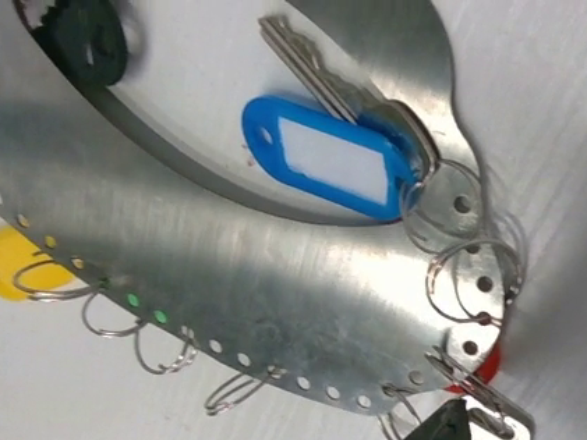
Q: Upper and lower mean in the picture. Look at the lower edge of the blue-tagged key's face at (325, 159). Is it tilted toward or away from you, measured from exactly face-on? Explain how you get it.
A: Normal (right, down, forward): [-0.63, 0.36, -0.68]
Result: Away.
